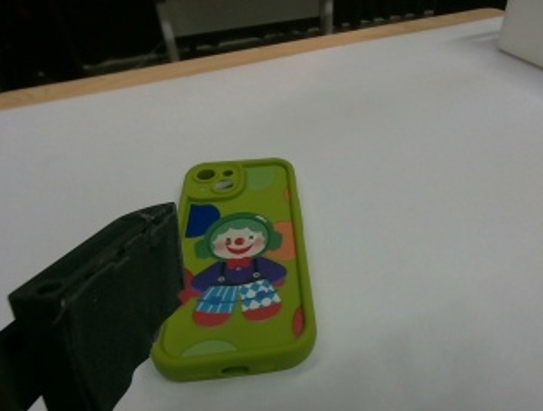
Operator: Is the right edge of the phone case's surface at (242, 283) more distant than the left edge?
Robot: no
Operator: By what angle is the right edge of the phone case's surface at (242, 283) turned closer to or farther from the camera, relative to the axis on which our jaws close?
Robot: farther from the camera by 1°
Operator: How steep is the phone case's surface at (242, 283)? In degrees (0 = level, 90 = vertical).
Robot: 0°
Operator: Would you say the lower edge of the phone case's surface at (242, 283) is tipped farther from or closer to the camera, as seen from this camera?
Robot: closer to the camera
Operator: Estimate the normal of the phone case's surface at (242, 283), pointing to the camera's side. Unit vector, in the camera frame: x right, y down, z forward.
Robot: x=-0.09, y=-0.73, z=-0.67
